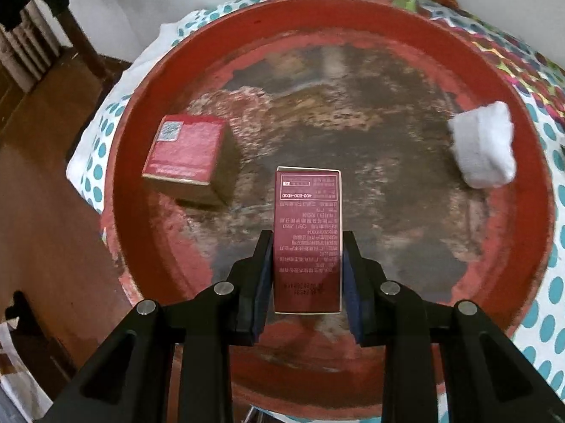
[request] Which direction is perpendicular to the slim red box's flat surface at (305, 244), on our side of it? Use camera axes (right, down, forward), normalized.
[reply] x=0.03, y=-0.14, z=-0.99
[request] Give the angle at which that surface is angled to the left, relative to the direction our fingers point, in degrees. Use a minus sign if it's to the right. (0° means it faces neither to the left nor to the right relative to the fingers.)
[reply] -7
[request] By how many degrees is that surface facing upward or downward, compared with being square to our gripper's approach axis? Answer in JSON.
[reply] {"direction": "up", "degrees": 32}
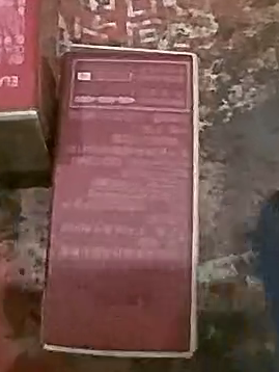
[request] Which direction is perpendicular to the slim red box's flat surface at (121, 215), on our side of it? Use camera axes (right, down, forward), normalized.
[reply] x=-0.01, y=-0.25, z=-0.97
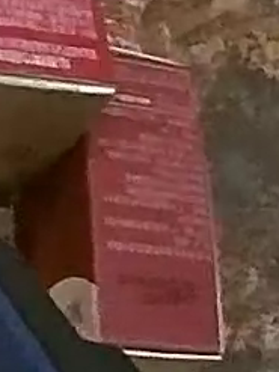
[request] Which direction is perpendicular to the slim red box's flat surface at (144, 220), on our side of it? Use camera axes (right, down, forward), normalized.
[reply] x=0.49, y=-0.43, z=-0.76
